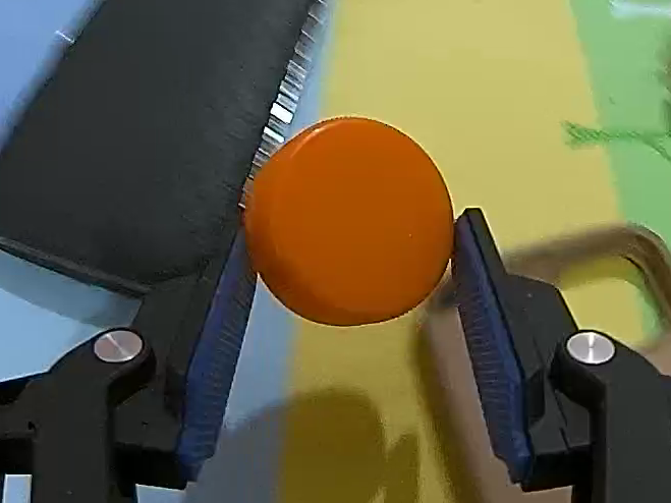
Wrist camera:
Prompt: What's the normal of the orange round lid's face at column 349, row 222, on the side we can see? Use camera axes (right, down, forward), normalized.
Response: [0.19, 0.08, -0.98]

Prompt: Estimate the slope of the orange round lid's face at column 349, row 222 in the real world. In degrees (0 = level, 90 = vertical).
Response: 35 deg

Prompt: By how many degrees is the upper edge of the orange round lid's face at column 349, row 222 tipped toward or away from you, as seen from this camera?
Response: 2 deg toward me

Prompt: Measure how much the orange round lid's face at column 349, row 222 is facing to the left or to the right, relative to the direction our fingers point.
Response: 13 deg to the right

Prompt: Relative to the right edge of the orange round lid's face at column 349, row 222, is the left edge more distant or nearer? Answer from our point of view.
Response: nearer

